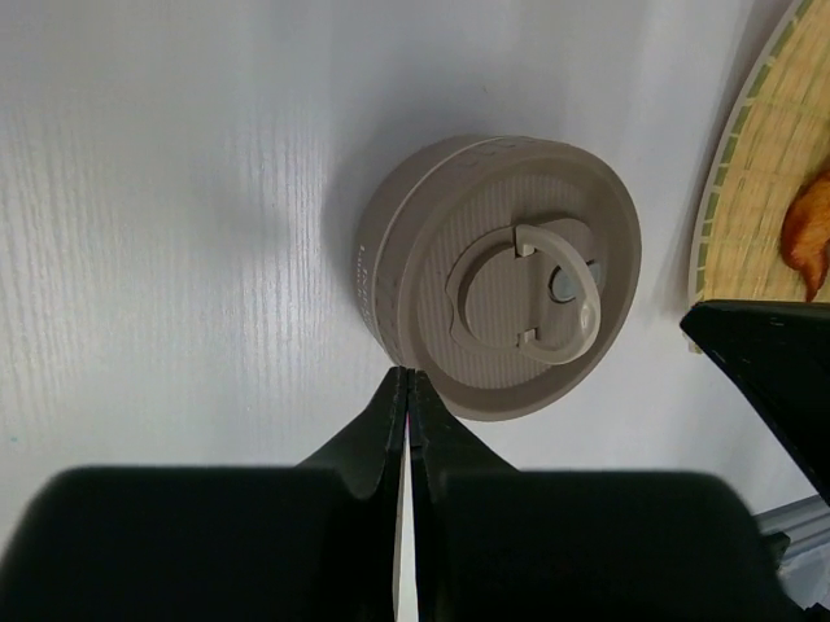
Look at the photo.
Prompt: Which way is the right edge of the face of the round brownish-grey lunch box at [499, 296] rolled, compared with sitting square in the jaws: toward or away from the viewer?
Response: away from the viewer

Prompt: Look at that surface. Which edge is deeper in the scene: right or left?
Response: the right edge

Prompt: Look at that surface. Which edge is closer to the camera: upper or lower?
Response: the upper edge

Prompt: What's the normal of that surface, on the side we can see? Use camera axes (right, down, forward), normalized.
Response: x=0.35, y=0.38, z=-0.86

